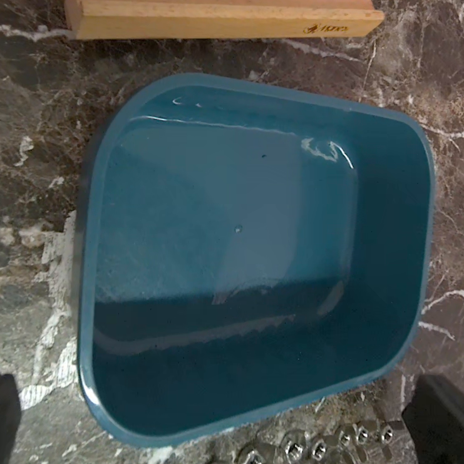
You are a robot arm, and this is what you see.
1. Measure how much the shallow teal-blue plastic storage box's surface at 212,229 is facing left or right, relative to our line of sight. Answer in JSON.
{"direction": "right", "degrees": 33}
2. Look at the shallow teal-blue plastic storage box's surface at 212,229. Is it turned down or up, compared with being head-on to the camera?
down
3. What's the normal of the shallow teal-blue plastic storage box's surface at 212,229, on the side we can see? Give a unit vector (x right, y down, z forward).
[0.57, 0.20, -0.80]
